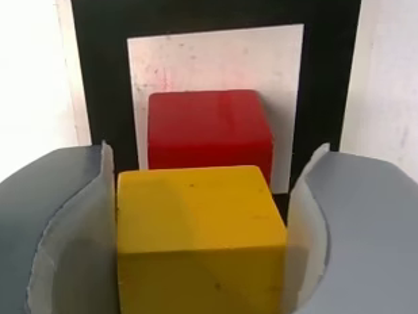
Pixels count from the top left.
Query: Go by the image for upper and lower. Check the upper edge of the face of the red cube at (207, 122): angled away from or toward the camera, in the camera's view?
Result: away from the camera
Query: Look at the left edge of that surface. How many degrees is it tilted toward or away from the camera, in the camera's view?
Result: 1 degree toward the camera
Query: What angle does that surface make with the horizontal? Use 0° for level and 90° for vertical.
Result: 87 degrees
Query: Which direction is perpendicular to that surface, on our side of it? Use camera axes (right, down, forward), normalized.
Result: x=0.01, y=-0.84, z=-0.54
